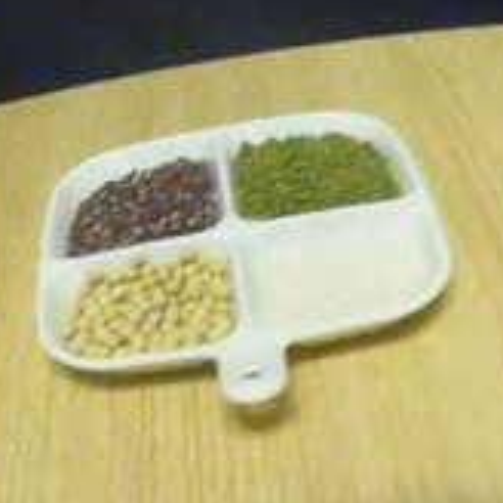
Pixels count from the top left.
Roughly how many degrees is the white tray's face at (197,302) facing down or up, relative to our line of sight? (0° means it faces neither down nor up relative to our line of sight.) 49° up
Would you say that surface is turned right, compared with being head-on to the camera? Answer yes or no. no
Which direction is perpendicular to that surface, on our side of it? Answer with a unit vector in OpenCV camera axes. (-0.16, -0.78, -0.61)
